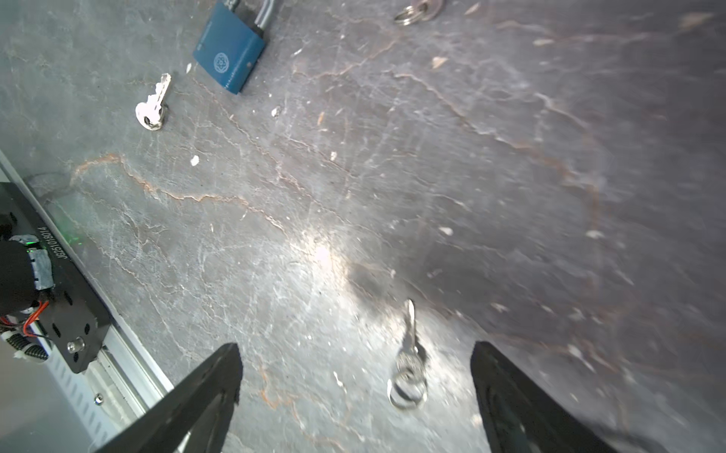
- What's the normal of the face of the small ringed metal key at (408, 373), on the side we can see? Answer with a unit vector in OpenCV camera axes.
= (-0.31, 0.09, -0.95)
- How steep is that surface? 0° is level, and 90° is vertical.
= 0°
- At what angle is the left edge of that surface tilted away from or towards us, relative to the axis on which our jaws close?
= away by 20°
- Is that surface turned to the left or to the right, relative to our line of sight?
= left
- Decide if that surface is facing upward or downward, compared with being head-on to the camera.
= down
